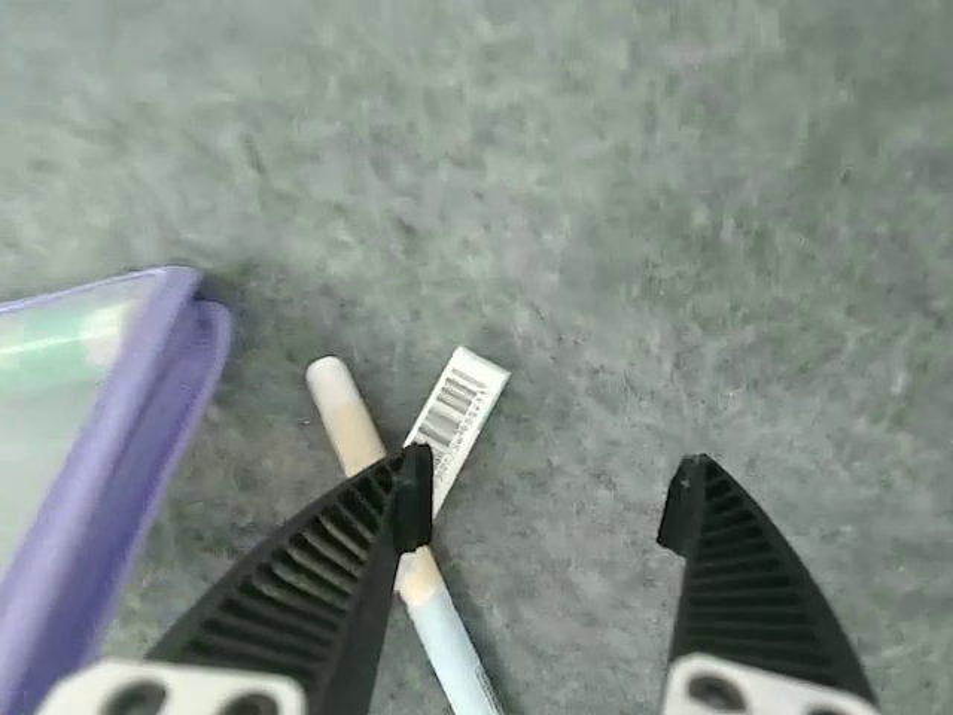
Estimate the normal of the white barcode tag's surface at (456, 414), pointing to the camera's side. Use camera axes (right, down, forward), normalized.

x=-0.07, y=-0.14, z=-0.99

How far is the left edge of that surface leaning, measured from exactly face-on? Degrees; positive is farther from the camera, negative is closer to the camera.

5

